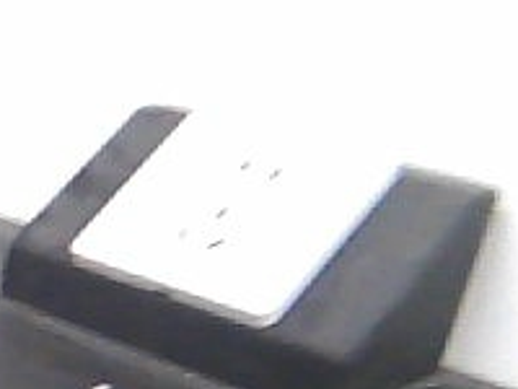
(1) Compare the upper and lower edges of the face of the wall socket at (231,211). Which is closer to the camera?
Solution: The lower edge.
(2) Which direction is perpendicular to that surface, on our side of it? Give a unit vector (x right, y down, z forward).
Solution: [-0.07, -0.73, -0.68]
